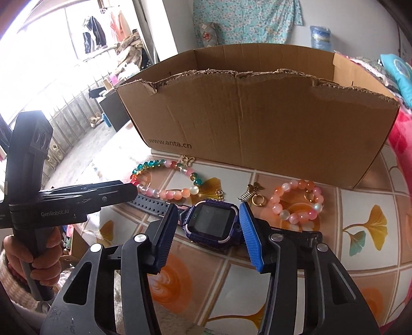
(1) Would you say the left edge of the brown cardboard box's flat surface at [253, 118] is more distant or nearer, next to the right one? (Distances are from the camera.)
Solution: More distant.
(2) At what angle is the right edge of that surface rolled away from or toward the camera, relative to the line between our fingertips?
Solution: Toward by 24 degrees.
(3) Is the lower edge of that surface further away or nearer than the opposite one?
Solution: Further away.
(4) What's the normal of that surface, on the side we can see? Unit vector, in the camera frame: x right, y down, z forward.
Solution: [-0.42, 0.76, -0.51]
